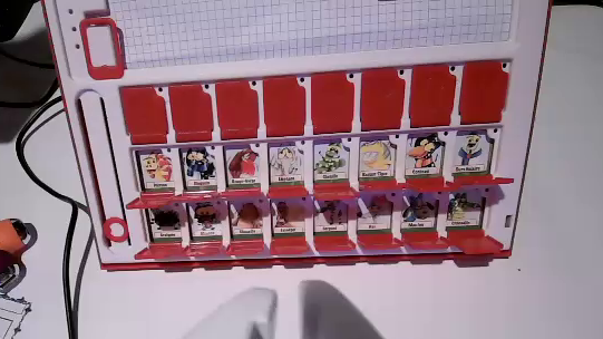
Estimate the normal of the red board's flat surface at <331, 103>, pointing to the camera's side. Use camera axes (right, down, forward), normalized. [0.06, 0.20, -0.98]
